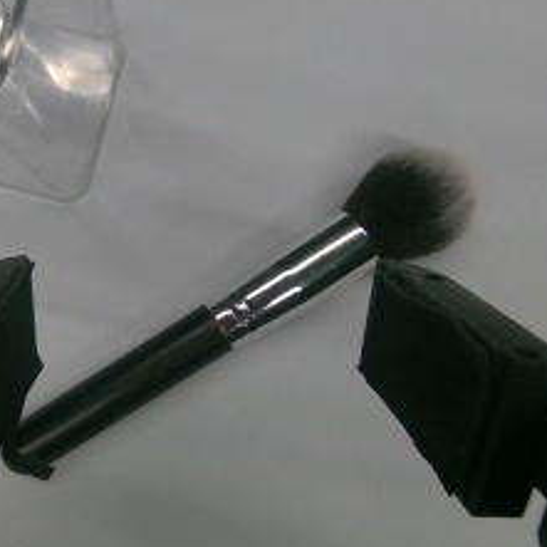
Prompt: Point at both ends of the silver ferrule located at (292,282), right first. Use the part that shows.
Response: (366,233) and (221,329)

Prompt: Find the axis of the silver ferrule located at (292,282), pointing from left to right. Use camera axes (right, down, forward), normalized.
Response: x=0.82, y=-0.55, z=0.16

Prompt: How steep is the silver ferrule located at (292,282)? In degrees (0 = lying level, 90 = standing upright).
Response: 1 degree

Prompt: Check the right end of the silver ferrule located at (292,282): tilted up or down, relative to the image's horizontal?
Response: Up

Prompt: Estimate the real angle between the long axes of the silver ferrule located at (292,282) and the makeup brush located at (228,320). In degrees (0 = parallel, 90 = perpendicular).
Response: 2 degrees

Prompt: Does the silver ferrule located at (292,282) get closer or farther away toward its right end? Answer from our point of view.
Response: Farther away

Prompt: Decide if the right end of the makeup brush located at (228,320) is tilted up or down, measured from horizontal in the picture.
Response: Up

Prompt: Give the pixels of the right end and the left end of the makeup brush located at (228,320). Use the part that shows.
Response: (464,170) and (6,460)

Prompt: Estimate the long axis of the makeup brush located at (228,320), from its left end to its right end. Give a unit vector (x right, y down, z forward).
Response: x=0.83, y=-0.54, z=0.13

